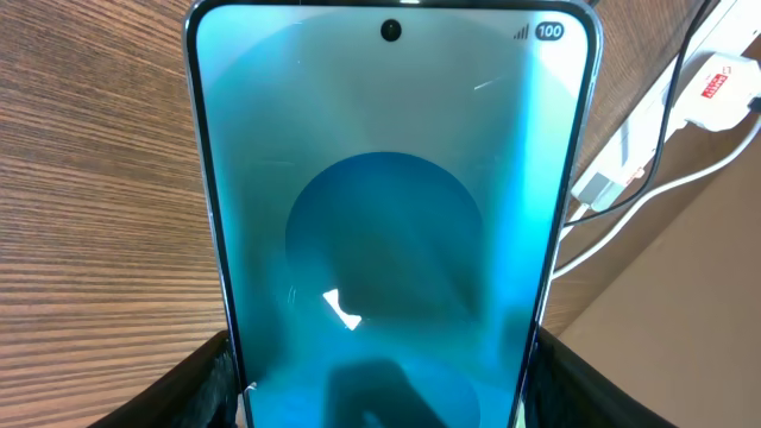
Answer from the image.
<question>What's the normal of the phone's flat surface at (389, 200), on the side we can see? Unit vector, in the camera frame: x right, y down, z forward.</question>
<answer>[-0.03, 0.37, -0.93]</answer>
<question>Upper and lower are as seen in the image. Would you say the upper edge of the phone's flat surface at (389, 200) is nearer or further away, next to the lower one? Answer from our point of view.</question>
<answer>Nearer.</answer>
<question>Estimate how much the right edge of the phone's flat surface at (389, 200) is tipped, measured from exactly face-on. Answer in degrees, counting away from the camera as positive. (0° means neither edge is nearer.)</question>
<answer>0</answer>
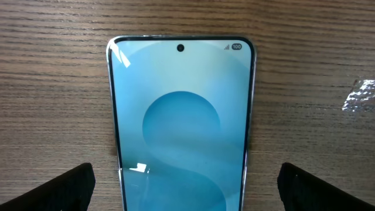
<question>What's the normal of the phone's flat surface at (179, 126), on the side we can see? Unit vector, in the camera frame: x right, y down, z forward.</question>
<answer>[0.02, 0.26, -0.97]</answer>
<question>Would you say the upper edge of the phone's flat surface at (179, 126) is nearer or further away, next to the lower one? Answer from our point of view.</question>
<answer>Nearer.</answer>
